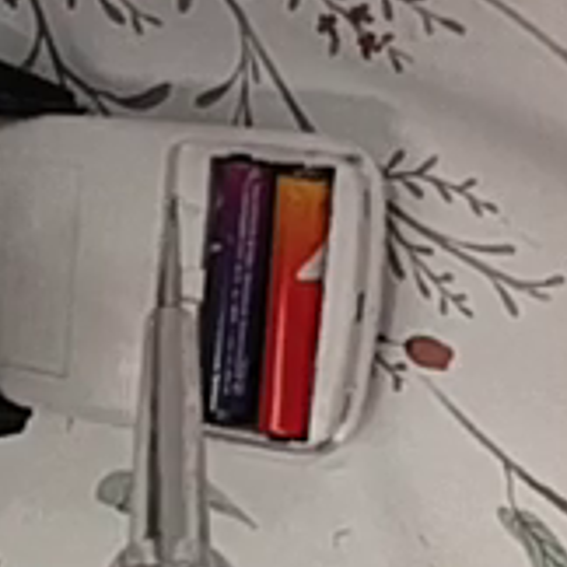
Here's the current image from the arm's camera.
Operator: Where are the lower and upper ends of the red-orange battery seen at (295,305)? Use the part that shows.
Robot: (284,440) and (305,171)
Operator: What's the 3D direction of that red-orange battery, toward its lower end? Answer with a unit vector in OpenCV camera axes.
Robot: x=-0.08, y=0.99, z=0.09
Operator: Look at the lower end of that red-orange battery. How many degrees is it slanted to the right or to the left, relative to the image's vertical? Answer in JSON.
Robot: {"direction": "left", "degrees": 5}
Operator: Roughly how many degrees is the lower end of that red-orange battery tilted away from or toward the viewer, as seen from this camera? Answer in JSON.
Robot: {"direction": "away", "degrees": 6}
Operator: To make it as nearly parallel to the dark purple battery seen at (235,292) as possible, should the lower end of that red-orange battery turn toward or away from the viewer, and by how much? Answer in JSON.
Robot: {"turn": "none", "degrees": 0}
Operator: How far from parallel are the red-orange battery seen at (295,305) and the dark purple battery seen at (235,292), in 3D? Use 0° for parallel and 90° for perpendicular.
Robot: 2 deg
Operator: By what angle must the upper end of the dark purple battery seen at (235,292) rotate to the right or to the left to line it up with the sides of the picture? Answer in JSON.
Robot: {"turn": "left", "degrees": 2}
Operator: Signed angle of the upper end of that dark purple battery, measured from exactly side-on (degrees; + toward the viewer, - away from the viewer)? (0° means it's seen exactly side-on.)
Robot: 6
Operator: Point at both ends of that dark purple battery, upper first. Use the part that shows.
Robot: (239,158) and (231,425)
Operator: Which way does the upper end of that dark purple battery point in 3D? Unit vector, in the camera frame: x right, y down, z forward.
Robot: x=0.03, y=-0.99, z=-0.09
